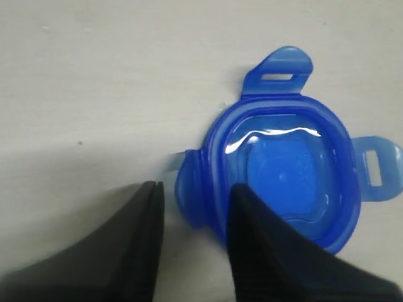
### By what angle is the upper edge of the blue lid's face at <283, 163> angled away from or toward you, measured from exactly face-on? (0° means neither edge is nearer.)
5 degrees away

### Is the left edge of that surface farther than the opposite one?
nope

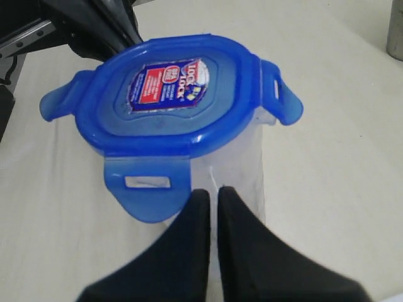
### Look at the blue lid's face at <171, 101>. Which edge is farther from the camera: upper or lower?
upper

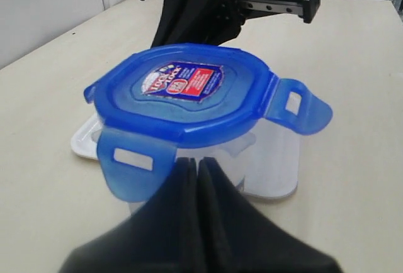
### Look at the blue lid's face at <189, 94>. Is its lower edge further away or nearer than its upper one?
nearer

